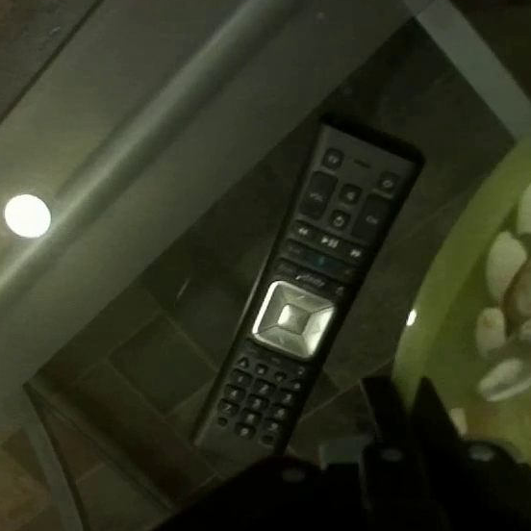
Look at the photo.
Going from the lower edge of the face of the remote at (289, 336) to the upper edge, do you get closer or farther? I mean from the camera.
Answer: closer
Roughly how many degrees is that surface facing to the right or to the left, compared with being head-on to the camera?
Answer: to the left by 6°
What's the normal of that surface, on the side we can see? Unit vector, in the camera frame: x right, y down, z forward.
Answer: (-0.13, 0.33, -0.94)
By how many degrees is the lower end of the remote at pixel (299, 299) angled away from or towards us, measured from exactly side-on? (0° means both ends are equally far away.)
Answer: away from us by 22°
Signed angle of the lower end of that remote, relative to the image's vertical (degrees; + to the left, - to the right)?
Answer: 22
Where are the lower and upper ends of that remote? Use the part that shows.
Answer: (233, 465) and (368, 127)
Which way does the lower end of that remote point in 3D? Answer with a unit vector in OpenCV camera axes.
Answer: (-0.33, 0.89, 0.33)
